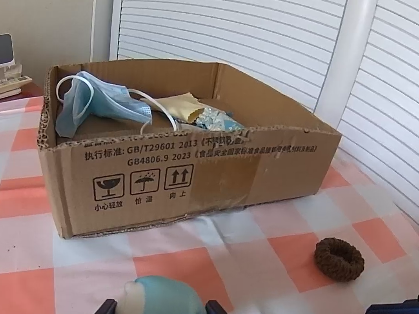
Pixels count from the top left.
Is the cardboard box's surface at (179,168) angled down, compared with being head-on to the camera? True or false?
true
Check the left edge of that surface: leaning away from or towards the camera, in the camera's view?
towards
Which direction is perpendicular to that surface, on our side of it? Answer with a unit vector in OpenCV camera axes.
[0.44, 0.52, -0.73]
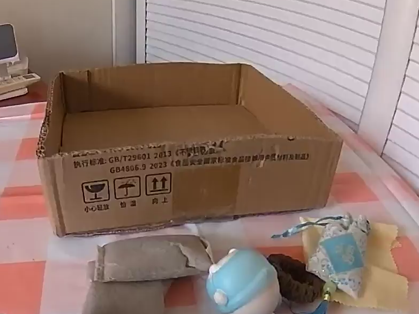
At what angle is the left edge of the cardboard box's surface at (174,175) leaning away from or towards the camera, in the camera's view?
15 degrees towards
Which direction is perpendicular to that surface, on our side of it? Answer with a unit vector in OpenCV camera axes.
[0.29, 0.48, -0.83]
